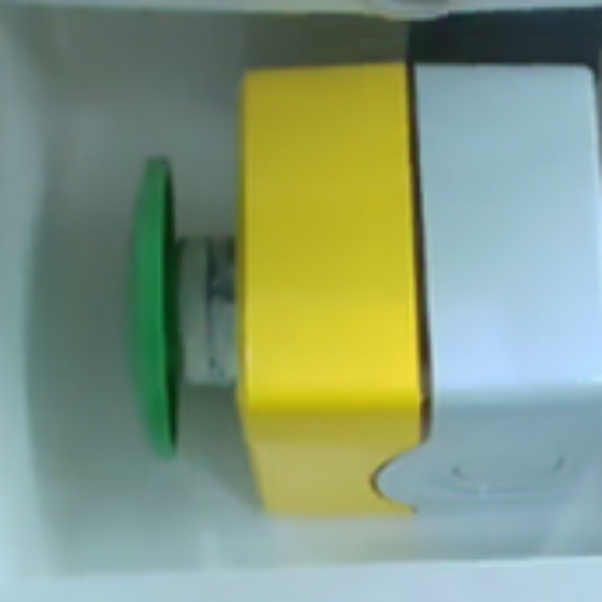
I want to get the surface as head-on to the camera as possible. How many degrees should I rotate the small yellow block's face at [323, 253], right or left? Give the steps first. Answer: Normal (right, down, forward): [-0.06, -0.40, -0.92]
Result: turn it 3° right
